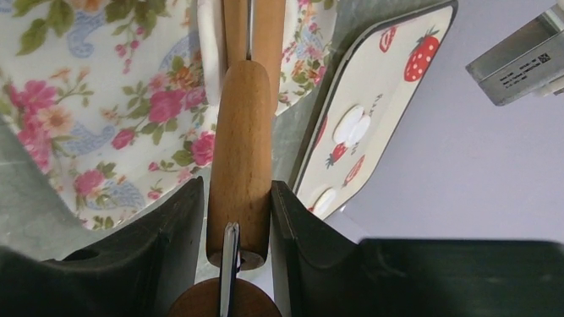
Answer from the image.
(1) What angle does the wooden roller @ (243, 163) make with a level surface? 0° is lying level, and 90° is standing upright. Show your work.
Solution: Ends: upper (246, 61); lower (239, 269)
Axis, lower to upper (right, down, forward): [-0.03, -0.83, 0.55]
Up: [0.71, 0.58, -0.40]
Result: 46°
